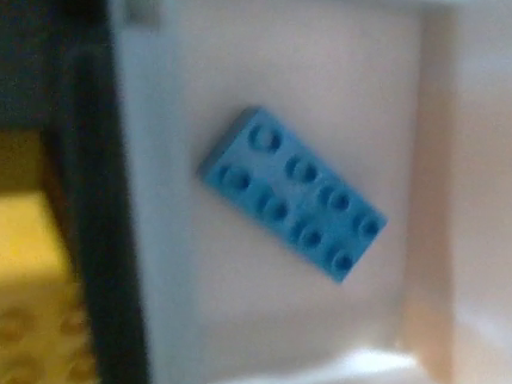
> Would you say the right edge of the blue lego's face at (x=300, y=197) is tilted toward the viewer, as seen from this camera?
no
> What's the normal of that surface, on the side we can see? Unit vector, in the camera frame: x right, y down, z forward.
[0.26, 0.08, -0.96]
